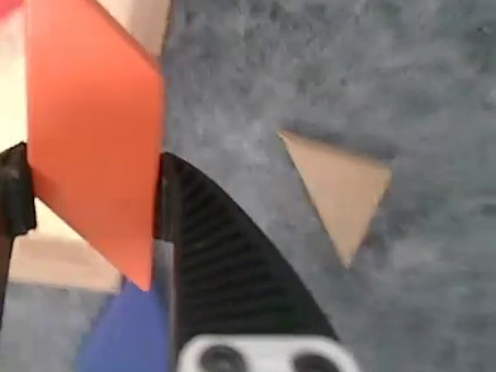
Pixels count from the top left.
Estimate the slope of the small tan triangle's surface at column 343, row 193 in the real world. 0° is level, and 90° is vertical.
3°

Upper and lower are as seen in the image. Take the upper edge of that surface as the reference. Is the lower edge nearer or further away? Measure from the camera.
Further away

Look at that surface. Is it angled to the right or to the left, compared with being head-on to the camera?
Right

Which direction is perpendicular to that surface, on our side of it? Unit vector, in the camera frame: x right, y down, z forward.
[0.19, 0.41, -0.89]

